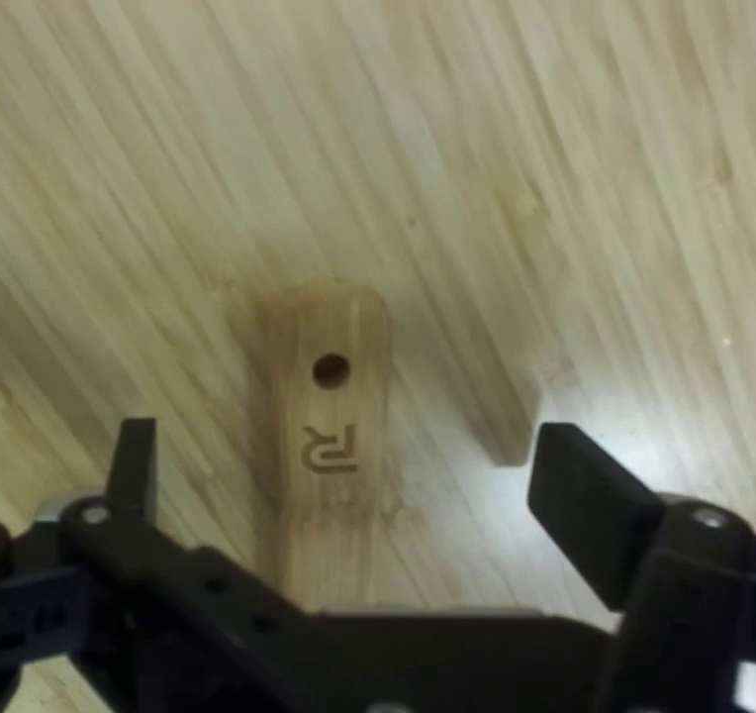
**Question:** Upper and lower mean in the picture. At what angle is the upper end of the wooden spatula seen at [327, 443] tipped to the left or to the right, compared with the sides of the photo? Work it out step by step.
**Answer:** Ends: upper [326, 284]; lower [329, 609]
Result: 1° left

